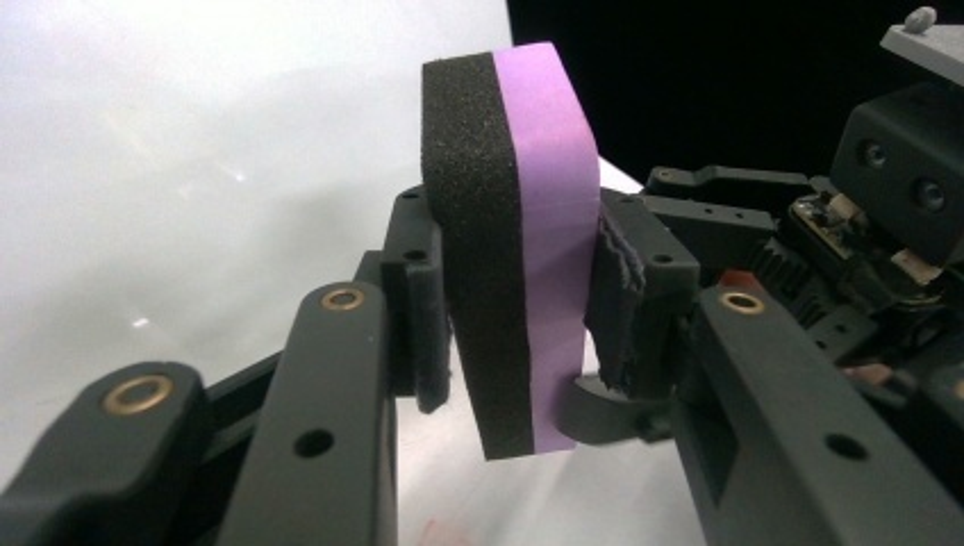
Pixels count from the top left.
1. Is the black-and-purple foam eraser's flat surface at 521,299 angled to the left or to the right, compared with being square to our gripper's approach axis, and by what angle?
3 degrees to the right
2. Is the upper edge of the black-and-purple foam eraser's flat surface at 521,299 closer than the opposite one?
yep
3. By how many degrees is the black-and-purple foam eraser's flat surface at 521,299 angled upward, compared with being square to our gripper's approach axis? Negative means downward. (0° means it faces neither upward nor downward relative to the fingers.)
-16
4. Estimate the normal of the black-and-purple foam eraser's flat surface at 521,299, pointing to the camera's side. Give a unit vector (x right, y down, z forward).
(0.06, 0.55, -0.83)
